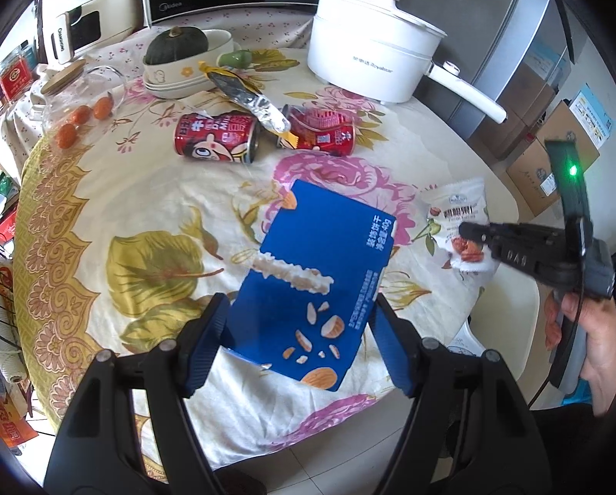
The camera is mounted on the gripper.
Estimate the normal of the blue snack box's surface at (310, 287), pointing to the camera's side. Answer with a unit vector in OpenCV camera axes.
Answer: [0.03, -0.27, -0.96]
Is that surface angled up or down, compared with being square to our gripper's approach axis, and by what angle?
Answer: up by 33°
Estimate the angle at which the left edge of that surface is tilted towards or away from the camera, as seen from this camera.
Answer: towards by 2°
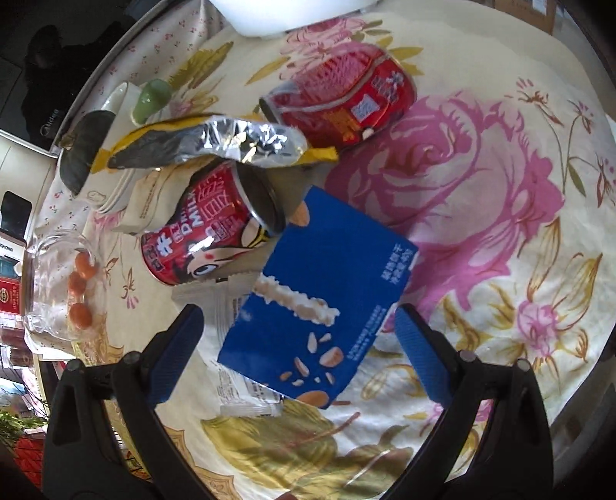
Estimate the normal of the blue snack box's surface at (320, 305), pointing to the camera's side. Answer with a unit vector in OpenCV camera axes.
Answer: [0.04, -0.02, -1.00]
